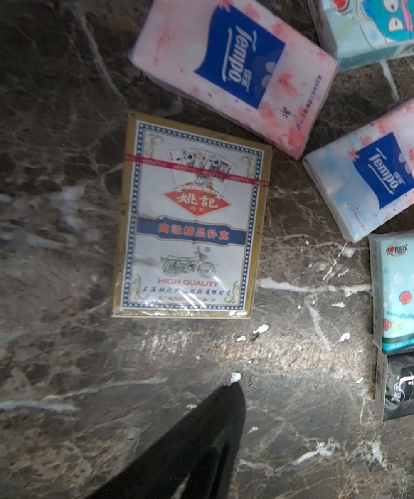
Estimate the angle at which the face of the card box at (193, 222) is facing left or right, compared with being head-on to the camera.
Left by 11°
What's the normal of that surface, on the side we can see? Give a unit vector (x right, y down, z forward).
[-0.16, 0.17, -0.97]
